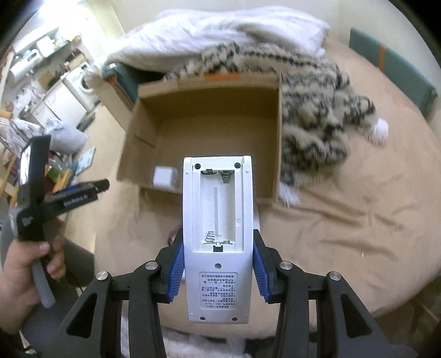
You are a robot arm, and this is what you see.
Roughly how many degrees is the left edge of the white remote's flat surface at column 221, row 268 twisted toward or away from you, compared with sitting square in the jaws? 3° away from me
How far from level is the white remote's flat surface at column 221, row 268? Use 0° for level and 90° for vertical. 19°
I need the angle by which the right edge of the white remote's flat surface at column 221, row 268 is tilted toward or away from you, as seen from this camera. 2° toward me
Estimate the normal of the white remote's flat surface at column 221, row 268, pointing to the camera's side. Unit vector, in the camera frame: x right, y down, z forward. x=-0.04, y=-0.21, z=-0.98
